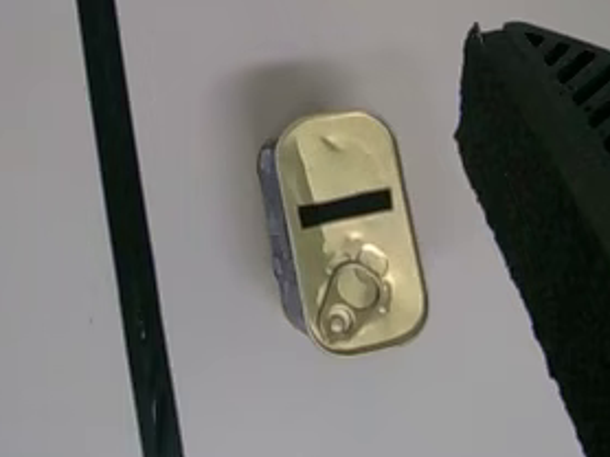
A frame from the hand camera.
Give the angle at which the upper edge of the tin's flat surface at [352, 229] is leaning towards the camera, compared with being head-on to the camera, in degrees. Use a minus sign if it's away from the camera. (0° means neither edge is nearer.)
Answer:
1
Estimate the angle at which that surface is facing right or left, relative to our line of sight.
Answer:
19 degrees right
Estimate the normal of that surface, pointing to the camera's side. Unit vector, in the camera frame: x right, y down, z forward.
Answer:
x=0.27, y=0.01, z=-0.96
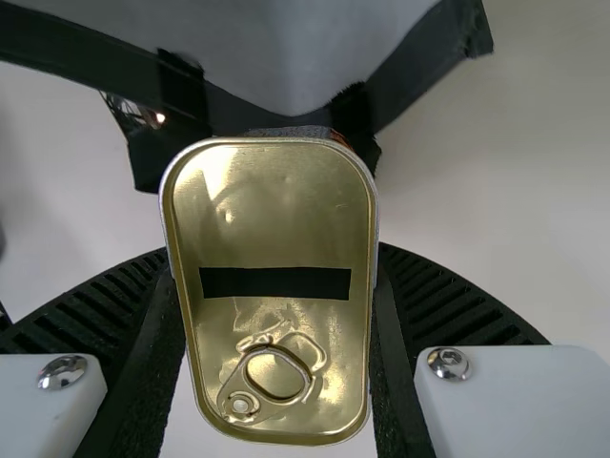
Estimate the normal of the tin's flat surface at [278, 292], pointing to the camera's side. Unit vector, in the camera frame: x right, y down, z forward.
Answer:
x=-0.07, y=0.26, z=-0.96
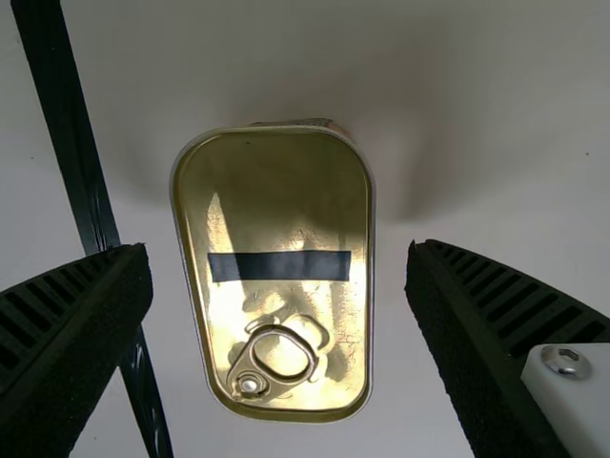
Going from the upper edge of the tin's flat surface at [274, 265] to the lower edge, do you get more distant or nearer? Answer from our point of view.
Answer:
More distant
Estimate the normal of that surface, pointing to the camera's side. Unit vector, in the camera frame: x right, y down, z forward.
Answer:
x=-0.10, y=0.36, z=-0.93
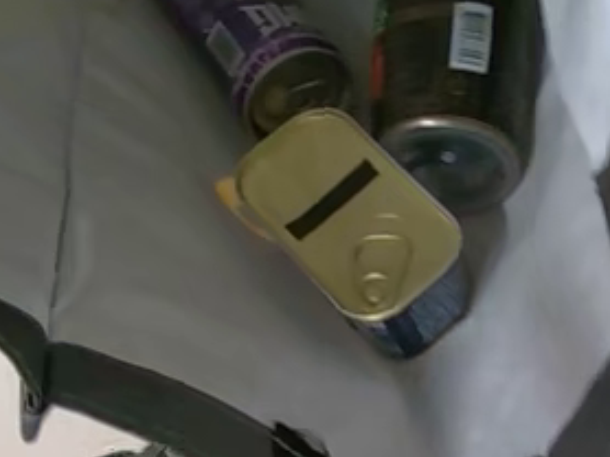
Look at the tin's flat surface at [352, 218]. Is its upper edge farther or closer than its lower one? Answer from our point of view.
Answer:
Farther
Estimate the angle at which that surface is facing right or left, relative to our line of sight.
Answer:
20 degrees left
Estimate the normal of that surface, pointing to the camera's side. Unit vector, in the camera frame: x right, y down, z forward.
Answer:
x=-0.34, y=-0.52, z=-0.79
